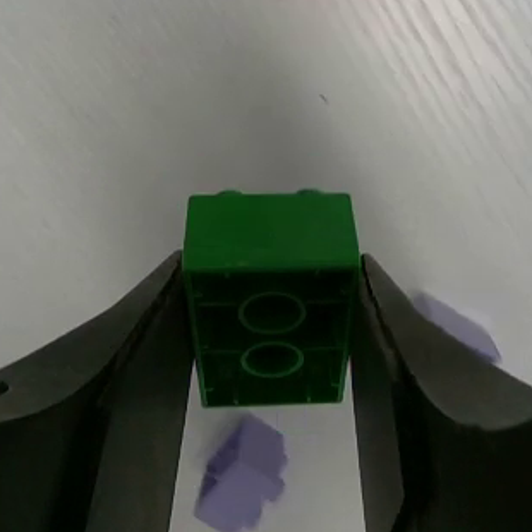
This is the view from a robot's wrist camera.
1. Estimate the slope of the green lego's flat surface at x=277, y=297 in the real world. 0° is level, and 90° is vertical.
31°.
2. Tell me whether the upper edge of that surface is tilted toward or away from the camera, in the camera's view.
Toward.
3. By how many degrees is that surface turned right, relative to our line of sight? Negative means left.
1
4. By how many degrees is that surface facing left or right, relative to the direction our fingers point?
Right by 2°.
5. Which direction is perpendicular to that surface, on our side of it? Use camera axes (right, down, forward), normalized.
[0.00, 0.78, -0.62]
